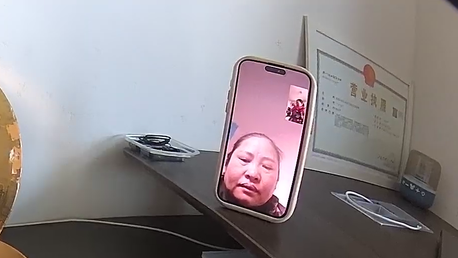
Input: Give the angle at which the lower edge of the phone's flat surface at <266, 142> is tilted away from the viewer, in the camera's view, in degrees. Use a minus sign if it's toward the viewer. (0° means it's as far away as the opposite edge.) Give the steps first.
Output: Normal (right, down, forward): x=-0.20, y=-0.13, z=-0.97
Result: -6
